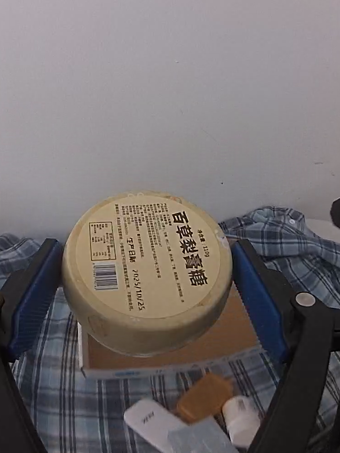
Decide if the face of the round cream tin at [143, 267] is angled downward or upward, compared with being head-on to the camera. Up
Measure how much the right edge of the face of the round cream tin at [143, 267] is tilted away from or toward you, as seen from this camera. Away by 3°
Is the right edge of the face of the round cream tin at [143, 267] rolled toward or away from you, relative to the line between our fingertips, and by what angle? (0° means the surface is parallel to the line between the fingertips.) Away by 3°
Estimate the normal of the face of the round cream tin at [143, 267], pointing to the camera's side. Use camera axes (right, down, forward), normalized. x=0.12, y=-0.61, z=-0.78
